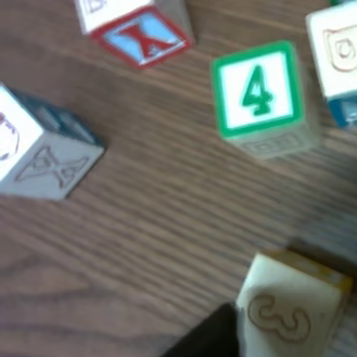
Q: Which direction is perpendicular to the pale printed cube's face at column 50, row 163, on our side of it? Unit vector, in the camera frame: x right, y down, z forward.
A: x=0.60, y=0.62, z=-0.51
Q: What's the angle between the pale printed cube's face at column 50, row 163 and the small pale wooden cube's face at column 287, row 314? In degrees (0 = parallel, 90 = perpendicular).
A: 89 deg
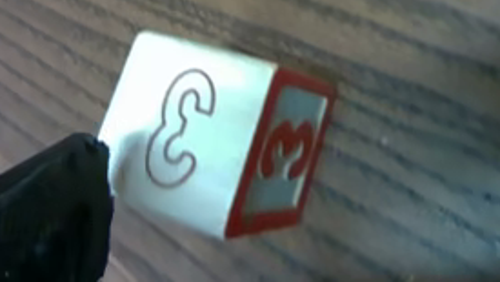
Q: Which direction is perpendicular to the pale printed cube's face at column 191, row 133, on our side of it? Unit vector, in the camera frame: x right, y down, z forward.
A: x=-0.48, y=-0.05, z=-0.88
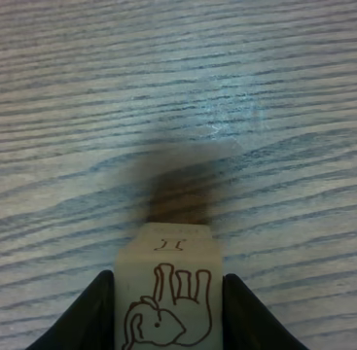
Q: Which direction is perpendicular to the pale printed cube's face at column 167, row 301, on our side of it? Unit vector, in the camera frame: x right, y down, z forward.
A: x=0.00, y=-0.11, z=-0.99
